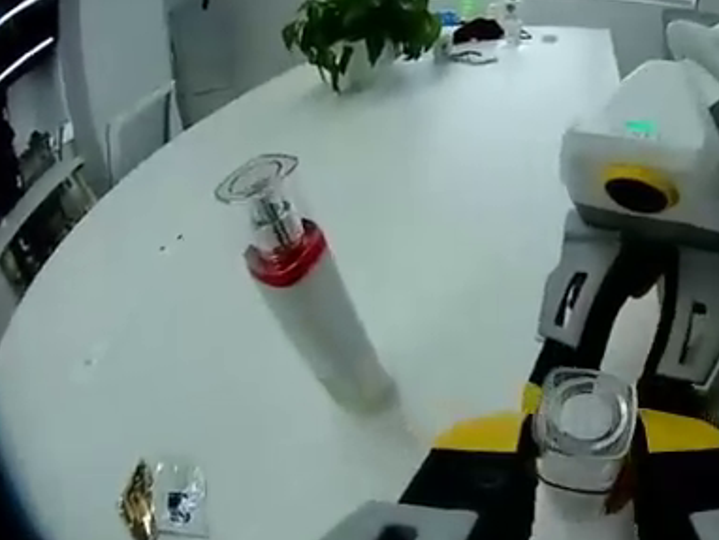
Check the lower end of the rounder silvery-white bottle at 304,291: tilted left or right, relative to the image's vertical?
Right.
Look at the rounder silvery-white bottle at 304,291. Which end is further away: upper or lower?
The lower end.
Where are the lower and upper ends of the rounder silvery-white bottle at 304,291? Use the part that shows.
379,411 and 249,160
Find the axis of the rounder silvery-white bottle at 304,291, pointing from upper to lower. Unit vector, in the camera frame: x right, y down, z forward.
[0.34, 0.78, 0.53]
